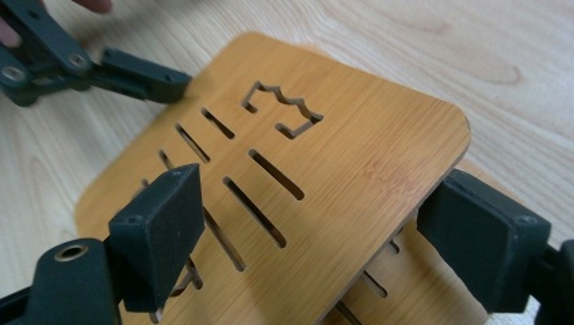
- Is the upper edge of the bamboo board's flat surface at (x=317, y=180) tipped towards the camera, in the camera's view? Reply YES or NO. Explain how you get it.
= Normal (right, down, forward): x=-0.41, y=-0.41, z=-0.81
Result: NO
